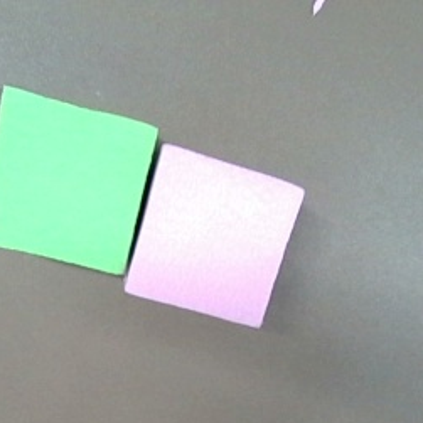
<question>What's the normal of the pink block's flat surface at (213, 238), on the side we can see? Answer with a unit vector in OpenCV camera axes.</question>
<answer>(0.17, 0.05, -0.98)</answer>
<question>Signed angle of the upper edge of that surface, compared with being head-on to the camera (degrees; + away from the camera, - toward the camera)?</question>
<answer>-5</answer>
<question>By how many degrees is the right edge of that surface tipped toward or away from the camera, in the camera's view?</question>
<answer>10 degrees away.</answer>
